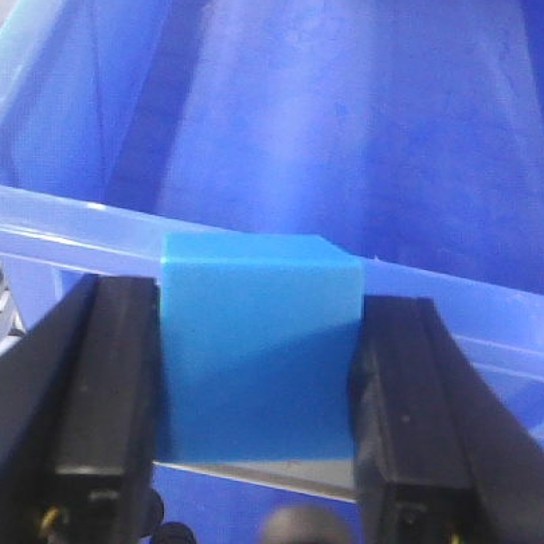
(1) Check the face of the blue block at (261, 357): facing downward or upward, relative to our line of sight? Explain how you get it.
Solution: Normal (right, down, forward): (0.11, 0.46, -0.88)
Result: downward
